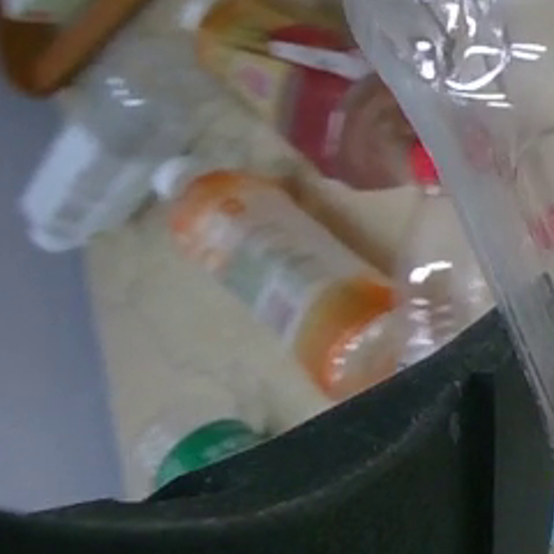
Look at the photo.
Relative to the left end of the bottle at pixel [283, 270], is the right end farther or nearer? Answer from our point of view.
Nearer
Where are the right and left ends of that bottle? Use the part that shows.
[393, 370] and [165, 163]
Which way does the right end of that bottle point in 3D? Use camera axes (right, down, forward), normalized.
(0.49, 0.49, -0.72)
